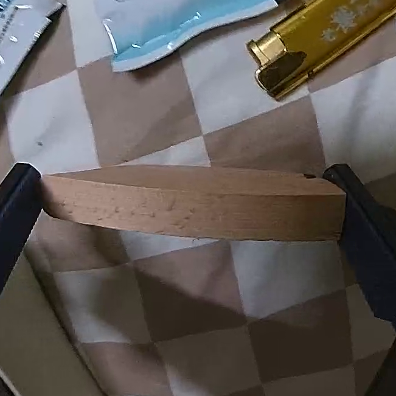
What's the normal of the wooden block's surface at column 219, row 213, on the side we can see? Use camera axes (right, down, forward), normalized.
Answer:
x=-0.10, y=0.37, z=-0.92
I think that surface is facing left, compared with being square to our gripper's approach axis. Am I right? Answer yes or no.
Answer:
Yes
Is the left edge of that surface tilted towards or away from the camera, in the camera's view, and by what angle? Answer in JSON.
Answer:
{"direction": "away", "degrees": 3}
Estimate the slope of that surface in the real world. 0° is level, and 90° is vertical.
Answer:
7 deg
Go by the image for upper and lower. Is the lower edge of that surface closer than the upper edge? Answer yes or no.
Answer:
No
